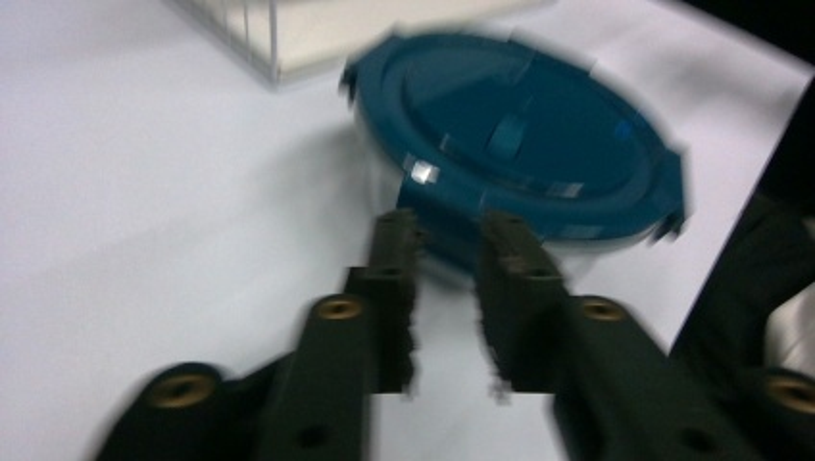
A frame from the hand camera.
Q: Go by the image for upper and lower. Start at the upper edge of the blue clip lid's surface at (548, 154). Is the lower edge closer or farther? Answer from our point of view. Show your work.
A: Normal (right, down, forward): (0.27, -0.53, -0.80)
Result: closer
